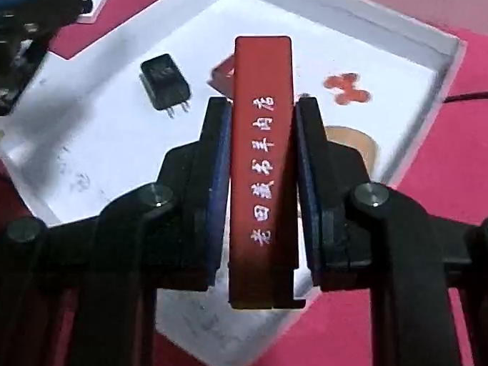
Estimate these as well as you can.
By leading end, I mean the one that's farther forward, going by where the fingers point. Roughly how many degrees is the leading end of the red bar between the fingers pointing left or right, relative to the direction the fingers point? 2° left
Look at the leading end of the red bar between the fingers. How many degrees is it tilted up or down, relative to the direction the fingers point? 35° up
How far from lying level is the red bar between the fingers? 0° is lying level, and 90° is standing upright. 14°
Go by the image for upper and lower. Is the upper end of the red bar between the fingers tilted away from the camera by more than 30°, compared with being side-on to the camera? No
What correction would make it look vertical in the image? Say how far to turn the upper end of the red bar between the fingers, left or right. Turn it 2° right
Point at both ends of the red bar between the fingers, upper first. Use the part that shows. column 258, row 36 and column 268, row 308
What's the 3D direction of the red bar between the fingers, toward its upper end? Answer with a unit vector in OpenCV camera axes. (-0.01, -0.96, 0.27)
